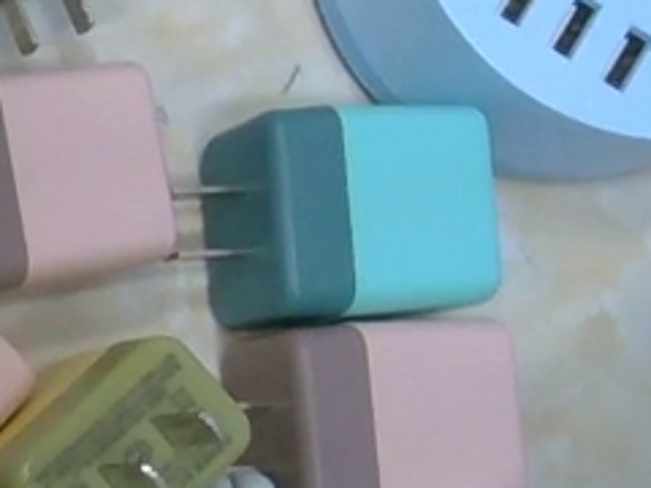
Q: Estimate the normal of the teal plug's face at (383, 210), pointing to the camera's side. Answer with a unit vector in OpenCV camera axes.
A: (0.57, -0.16, -0.81)
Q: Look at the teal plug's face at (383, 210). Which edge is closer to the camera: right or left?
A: the left edge
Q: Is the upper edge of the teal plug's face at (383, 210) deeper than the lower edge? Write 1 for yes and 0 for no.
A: 1
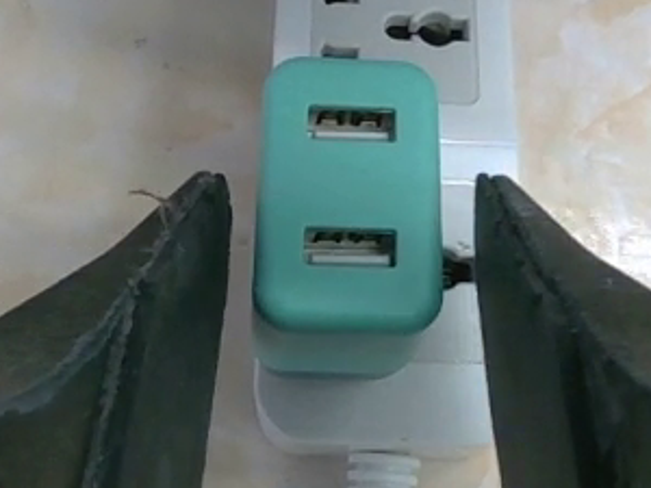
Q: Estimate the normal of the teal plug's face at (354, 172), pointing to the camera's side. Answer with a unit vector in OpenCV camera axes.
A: (0.01, -0.22, -0.98)
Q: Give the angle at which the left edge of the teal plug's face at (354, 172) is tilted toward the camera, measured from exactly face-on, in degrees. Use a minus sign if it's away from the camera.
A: 2
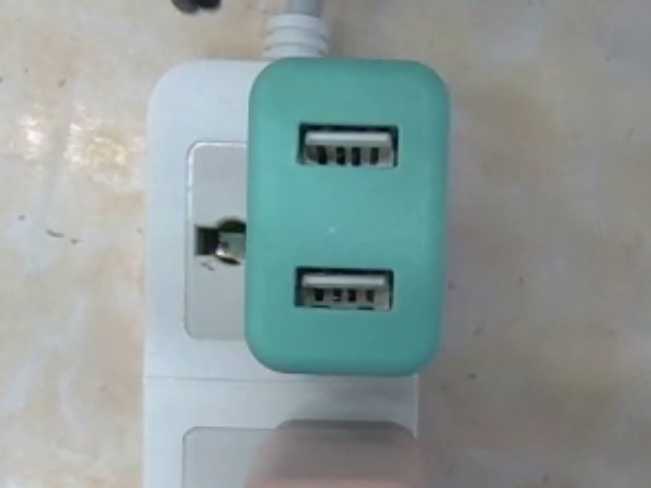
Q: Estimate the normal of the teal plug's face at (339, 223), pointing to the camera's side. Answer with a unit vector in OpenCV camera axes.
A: (-0.04, -0.06, -1.00)
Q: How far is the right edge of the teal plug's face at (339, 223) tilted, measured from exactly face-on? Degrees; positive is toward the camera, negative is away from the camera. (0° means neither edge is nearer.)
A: 1
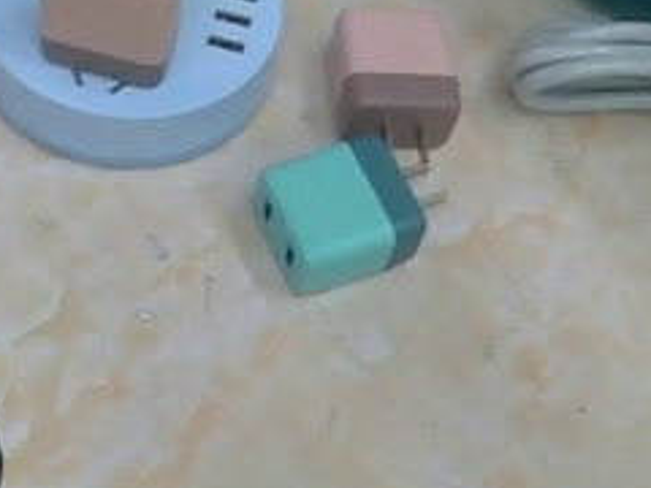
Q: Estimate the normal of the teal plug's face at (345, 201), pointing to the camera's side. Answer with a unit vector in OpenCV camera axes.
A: (0.16, -0.48, -0.86)
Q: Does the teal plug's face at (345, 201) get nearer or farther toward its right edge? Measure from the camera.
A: farther
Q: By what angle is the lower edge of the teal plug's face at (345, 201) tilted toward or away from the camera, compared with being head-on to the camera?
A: toward the camera by 31°
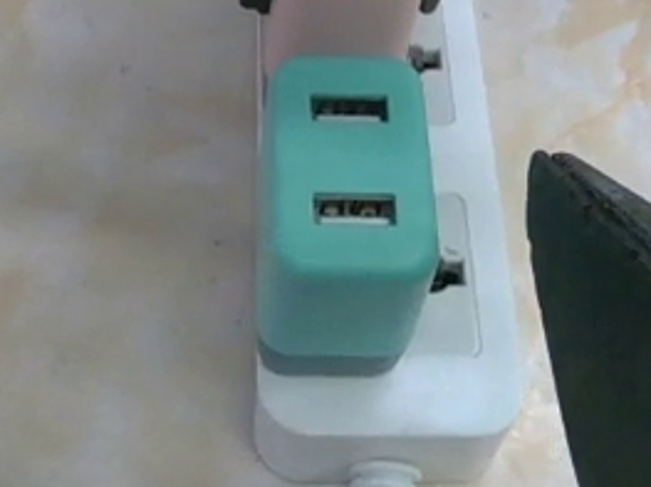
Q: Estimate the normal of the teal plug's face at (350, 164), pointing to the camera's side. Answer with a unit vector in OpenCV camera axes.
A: (0.09, -0.41, -0.91)
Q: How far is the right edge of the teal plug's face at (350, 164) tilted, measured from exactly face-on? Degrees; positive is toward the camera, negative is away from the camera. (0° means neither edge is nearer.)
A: -7
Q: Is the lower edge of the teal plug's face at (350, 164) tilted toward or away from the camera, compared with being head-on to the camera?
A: toward the camera
